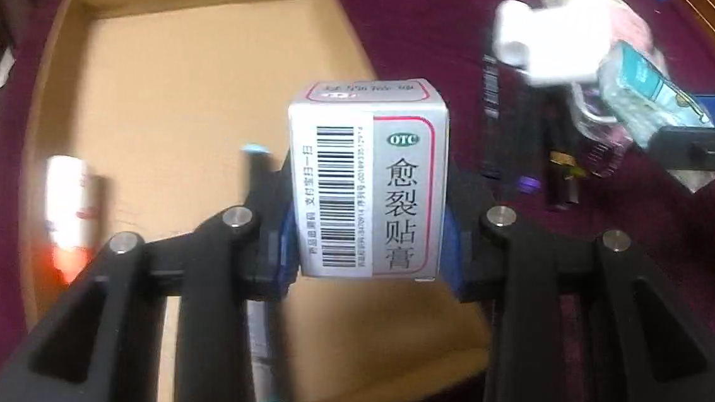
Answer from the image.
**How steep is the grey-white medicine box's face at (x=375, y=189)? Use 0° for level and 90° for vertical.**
47°

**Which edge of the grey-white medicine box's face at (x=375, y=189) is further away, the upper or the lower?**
the lower edge

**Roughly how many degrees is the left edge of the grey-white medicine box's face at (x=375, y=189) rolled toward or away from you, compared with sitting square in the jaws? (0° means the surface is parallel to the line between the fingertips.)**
toward me by 1°

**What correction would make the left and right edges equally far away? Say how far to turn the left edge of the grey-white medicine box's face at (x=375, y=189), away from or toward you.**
turn it away from me by 2°

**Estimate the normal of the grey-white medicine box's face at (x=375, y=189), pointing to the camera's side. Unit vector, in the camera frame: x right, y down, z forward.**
(0.00, 0.42, -0.91)

